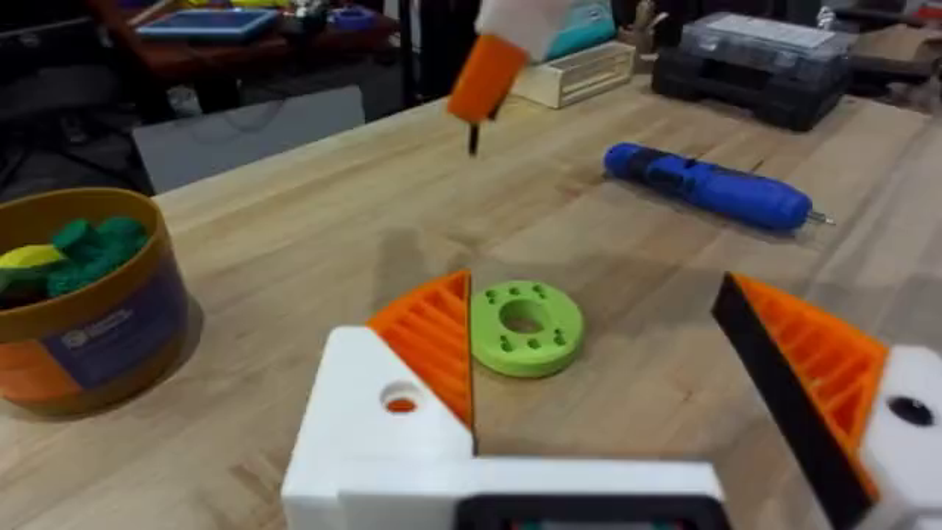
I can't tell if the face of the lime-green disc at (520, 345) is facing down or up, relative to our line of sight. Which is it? up
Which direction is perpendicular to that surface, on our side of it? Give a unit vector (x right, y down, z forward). (0.02, -0.79, -0.61)
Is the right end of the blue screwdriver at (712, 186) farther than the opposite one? no
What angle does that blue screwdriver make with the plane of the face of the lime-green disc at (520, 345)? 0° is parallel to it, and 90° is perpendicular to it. 3°
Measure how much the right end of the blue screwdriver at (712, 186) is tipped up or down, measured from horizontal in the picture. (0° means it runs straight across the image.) 17° down
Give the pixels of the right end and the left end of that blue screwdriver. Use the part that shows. (833, 223) and (606, 154)
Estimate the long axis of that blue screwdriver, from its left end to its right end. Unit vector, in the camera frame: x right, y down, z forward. (0.75, 0.38, -0.54)
